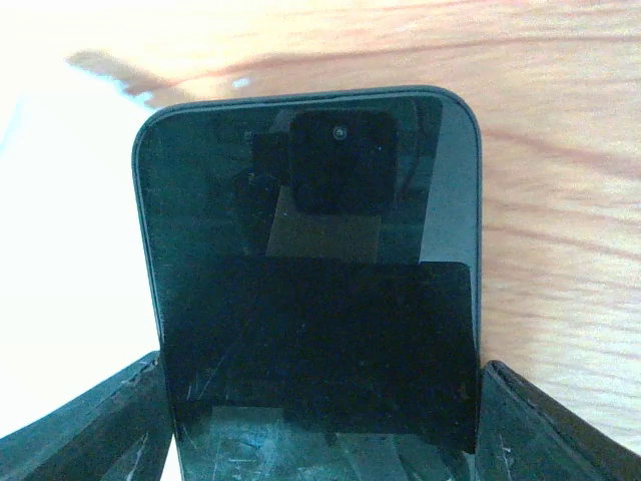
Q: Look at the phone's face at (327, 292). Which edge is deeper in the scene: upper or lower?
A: Lower.
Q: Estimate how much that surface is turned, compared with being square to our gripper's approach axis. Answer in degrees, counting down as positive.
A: -17
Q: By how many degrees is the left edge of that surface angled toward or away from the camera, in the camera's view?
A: Away by 3 degrees.
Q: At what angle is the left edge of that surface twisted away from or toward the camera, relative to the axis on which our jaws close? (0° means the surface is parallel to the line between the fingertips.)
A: Away by 2 degrees.
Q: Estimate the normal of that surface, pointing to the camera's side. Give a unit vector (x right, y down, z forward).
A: [-0.06, 0.19, -0.98]
